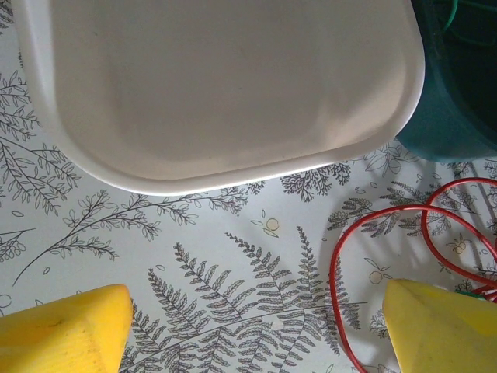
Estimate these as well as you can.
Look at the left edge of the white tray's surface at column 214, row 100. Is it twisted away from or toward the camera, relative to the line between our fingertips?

Toward the camera

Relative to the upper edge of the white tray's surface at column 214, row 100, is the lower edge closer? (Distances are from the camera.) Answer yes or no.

Yes

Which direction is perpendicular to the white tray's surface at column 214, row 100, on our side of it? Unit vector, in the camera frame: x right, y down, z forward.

x=0.15, y=-0.12, z=-0.98

